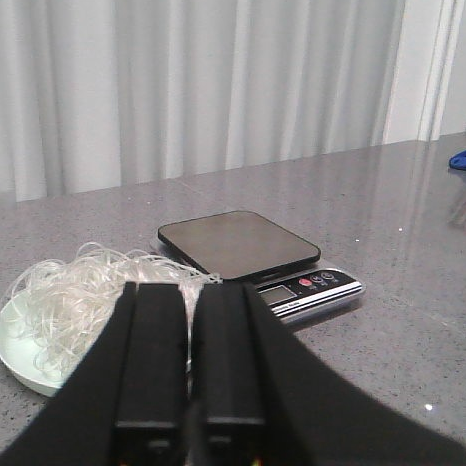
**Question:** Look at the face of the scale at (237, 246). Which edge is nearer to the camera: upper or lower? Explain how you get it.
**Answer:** Normal (right, down, forward): [0.06, -0.92, -0.40]
Result: the lower edge

